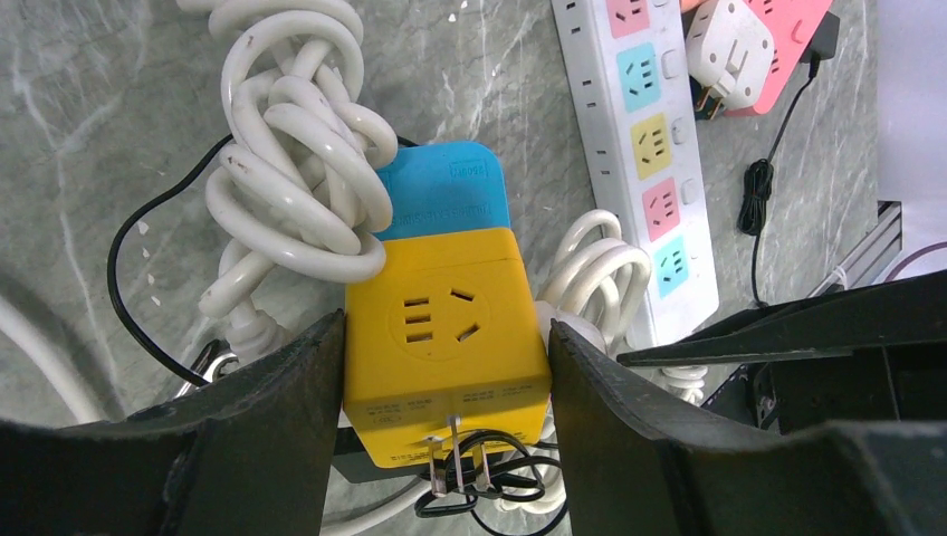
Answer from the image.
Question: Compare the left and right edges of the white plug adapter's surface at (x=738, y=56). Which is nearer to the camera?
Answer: Left.

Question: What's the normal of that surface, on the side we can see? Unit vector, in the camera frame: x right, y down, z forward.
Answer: [0.45, 0.11, -0.89]

